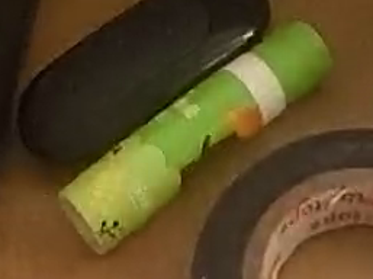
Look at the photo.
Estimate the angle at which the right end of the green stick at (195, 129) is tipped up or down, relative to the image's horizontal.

39 degrees up

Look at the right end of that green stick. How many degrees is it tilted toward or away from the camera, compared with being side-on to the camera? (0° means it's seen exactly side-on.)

18 degrees away from the camera

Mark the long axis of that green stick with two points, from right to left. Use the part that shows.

(320, 34) and (75, 229)

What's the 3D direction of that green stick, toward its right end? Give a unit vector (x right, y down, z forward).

x=0.76, y=-0.58, z=0.29

